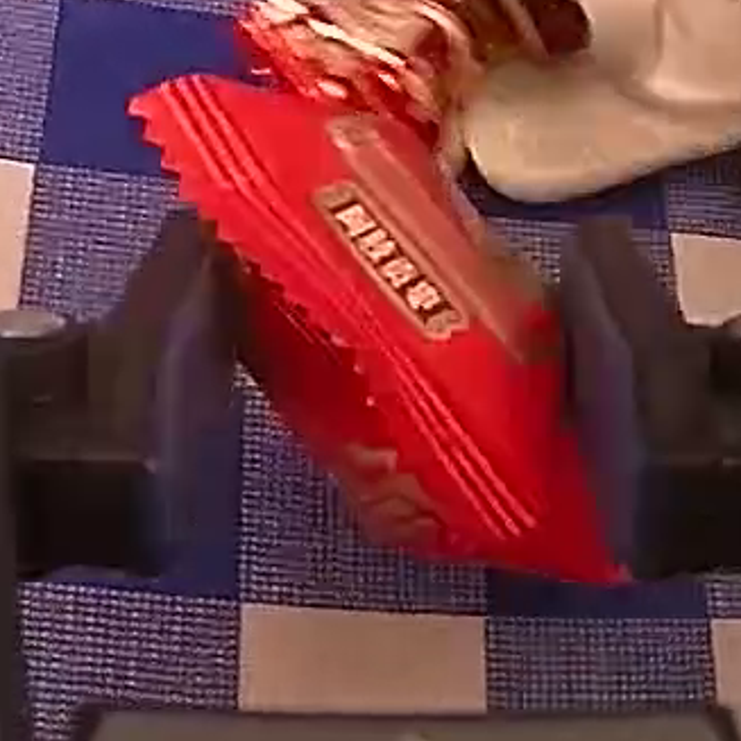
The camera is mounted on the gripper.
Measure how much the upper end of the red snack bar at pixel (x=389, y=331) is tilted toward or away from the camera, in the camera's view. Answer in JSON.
{"direction": "away", "degrees": 10}

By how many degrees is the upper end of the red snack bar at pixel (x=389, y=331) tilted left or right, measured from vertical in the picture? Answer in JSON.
{"direction": "left", "degrees": 33}

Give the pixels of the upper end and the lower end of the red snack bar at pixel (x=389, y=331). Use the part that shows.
(x=212, y=50) and (x=571, y=607)

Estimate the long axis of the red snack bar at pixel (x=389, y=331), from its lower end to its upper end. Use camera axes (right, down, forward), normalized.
[-0.52, -0.84, 0.15]

